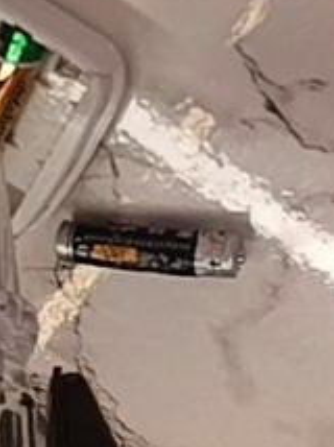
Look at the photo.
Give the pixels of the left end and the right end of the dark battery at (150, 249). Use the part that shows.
(56, 240) and (243, 256)

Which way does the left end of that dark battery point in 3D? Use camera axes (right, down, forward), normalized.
x=-0.97, y=-0.07, z=0.24

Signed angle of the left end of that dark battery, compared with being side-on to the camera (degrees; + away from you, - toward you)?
15

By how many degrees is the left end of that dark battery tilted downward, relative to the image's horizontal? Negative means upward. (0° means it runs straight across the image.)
-5

